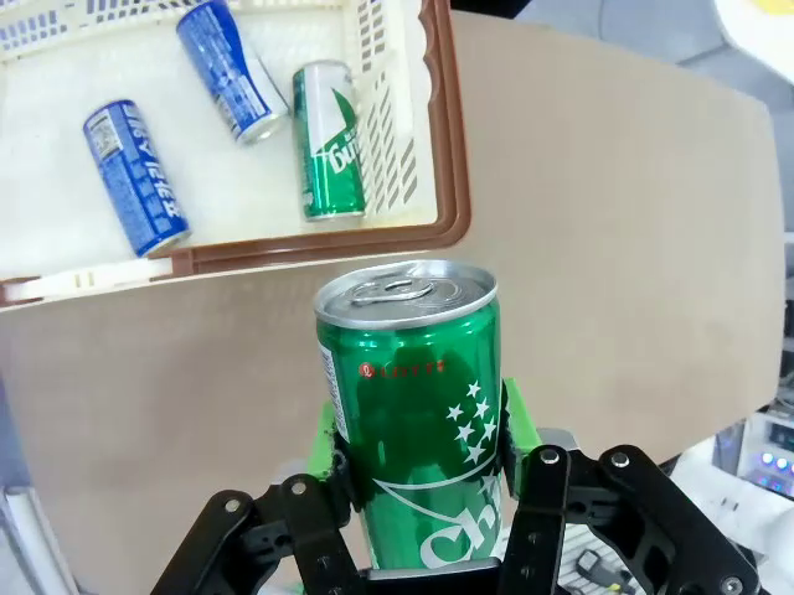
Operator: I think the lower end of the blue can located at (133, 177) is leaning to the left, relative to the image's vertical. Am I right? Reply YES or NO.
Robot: NO
